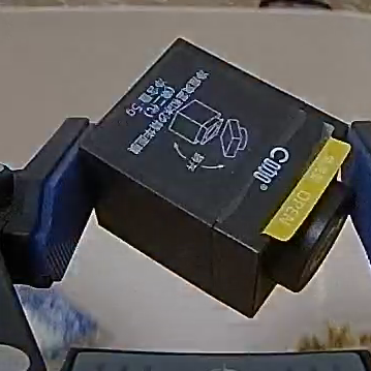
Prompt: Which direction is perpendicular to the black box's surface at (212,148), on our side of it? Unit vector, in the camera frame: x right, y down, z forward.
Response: [-0.02, -0.46, -0.89]

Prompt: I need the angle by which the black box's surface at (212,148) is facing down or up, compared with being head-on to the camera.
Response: Up by 30 degrees

